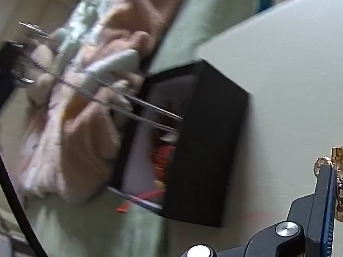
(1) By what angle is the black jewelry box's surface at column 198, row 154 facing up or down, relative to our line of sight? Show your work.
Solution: Normal (right, down, forward): [0.52, 0.01, -0.85]
Result: Down by 5 degrees.
